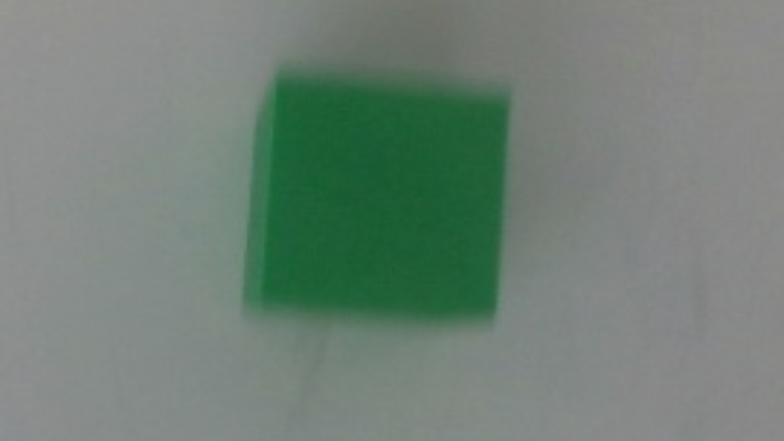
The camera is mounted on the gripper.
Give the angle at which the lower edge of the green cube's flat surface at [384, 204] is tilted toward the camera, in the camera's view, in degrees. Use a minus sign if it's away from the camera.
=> 7
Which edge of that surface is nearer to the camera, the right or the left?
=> the left edge
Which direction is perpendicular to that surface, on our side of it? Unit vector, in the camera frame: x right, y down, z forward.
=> x=0.17, y=-0.11, z=-0.98
